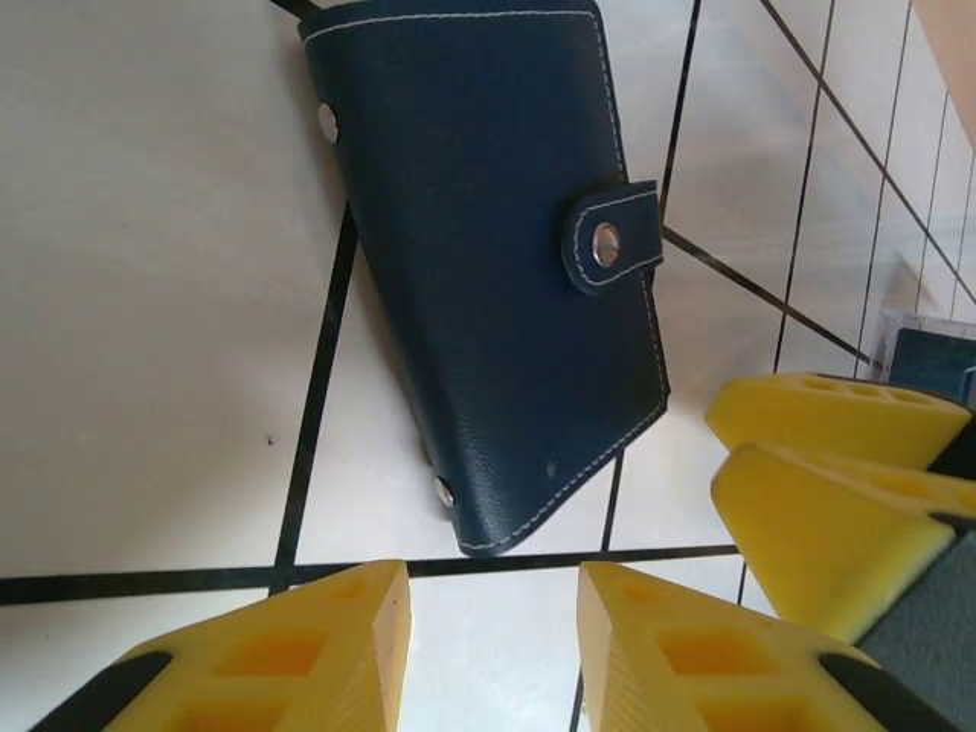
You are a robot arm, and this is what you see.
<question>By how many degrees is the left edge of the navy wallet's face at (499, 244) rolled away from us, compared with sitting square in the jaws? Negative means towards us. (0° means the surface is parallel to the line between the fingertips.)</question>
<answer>-41</answer>
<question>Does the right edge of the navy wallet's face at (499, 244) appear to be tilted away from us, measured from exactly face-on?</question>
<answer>Yep.</answer>
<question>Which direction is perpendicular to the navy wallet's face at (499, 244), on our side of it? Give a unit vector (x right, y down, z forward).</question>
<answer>[0.66, 0.08, -0.75]</answer>
